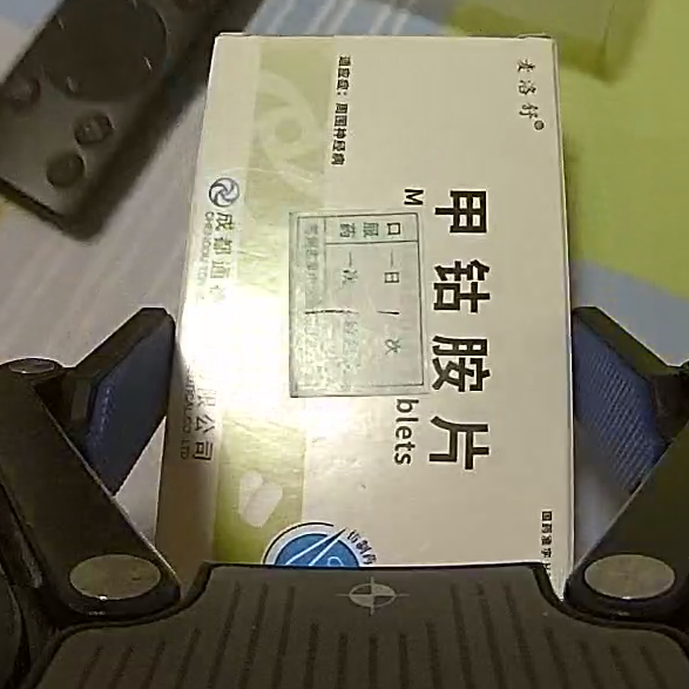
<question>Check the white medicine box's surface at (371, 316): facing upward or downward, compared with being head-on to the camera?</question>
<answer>upward</answer>
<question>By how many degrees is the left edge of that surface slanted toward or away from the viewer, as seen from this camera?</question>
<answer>2° away from the viewer</answer>
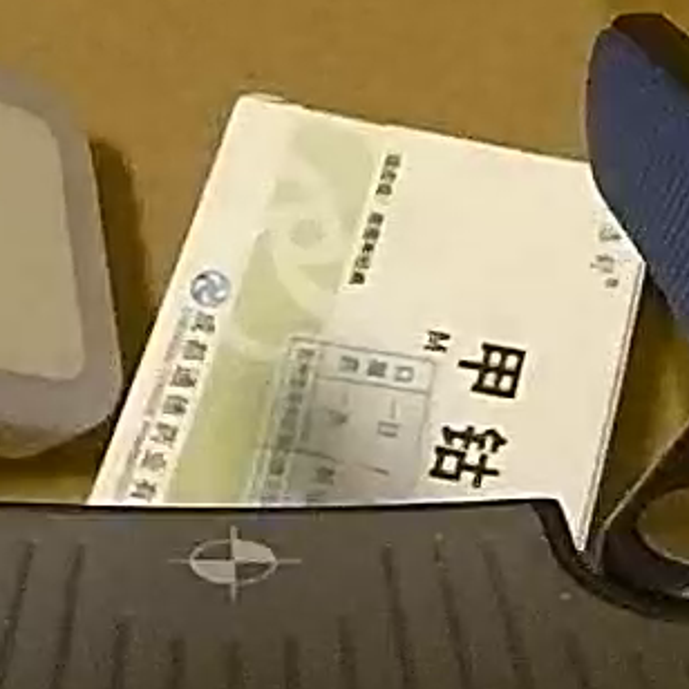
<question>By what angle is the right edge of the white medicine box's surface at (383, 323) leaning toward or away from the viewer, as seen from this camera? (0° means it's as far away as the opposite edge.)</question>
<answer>2° toward the viewer</answer>
